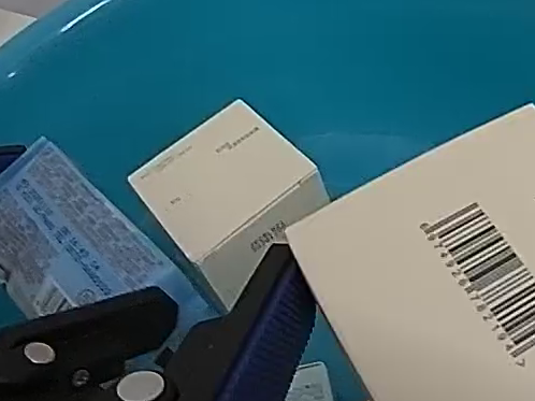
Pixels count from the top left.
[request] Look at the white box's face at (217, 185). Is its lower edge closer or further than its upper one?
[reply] closer
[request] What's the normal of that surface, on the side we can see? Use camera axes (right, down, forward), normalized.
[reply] (-0.25, -0.57, -0.78)
